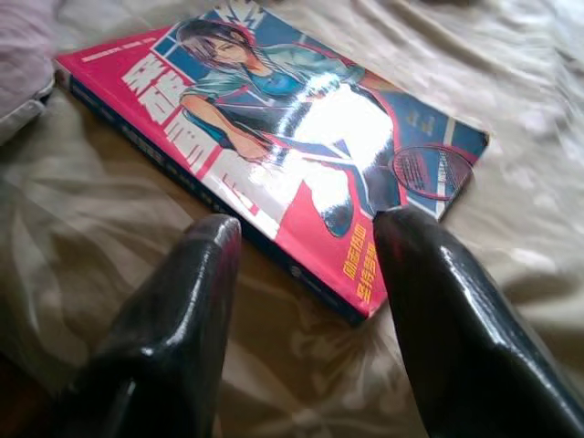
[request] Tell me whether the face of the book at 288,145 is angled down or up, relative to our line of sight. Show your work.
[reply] Normal (right, down, forward): x=0.20, y=-0.56, z=-0.81
Result: up
